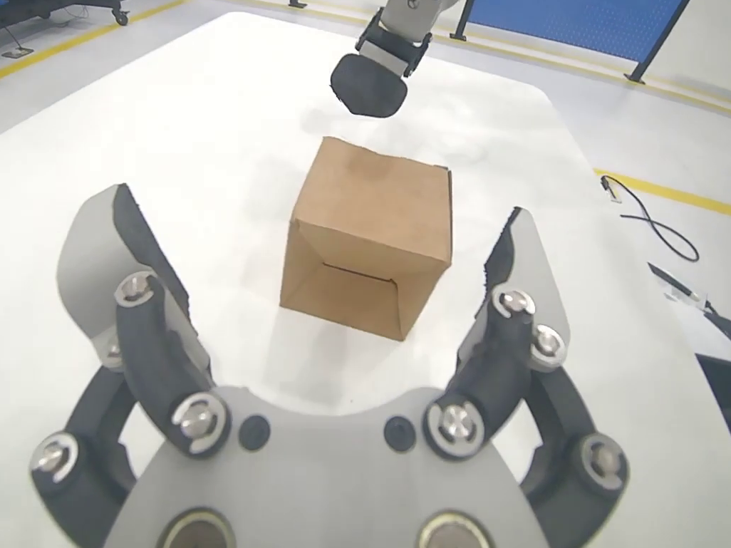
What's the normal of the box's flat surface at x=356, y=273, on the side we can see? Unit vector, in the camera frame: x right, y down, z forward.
(-0.14, 0.78, -0.61)
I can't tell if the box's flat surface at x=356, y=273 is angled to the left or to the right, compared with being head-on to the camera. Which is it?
Left
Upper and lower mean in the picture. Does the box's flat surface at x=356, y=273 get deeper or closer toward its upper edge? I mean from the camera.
Closer
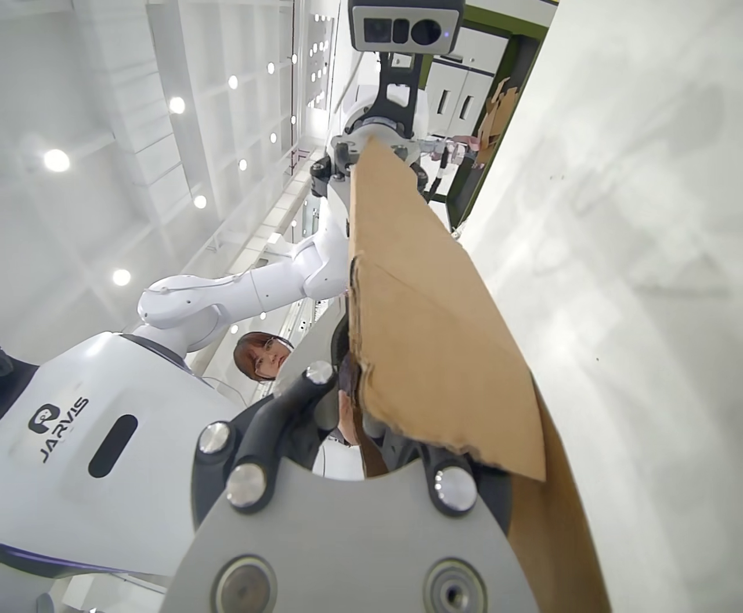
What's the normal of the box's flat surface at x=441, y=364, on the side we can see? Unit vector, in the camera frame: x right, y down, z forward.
(0.36, -0.49, -0.79)
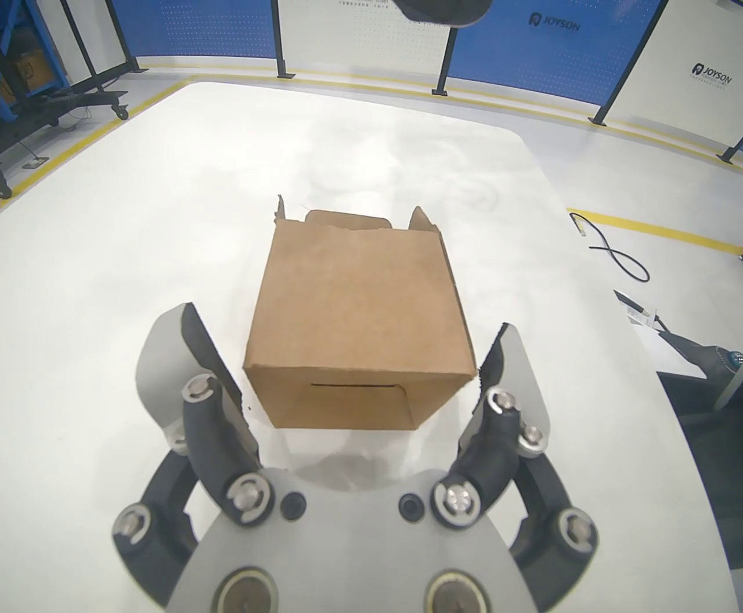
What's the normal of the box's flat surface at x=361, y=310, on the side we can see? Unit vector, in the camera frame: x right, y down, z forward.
(0.11, -0.58, -0.81)
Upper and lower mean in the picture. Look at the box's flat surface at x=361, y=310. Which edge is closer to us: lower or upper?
Lower
